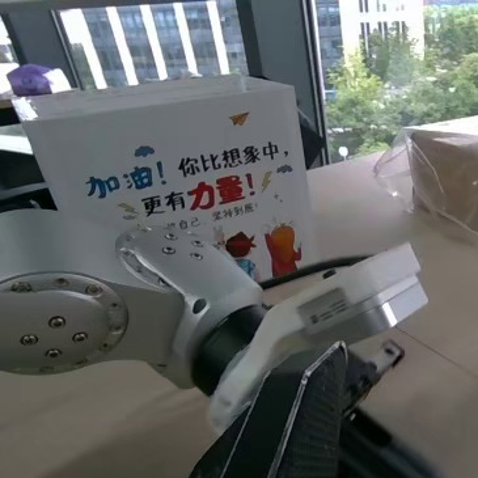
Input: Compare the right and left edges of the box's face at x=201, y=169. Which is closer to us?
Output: Left.
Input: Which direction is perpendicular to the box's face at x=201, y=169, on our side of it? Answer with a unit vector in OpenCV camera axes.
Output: x=0.32, y=0.17, z=-0.93
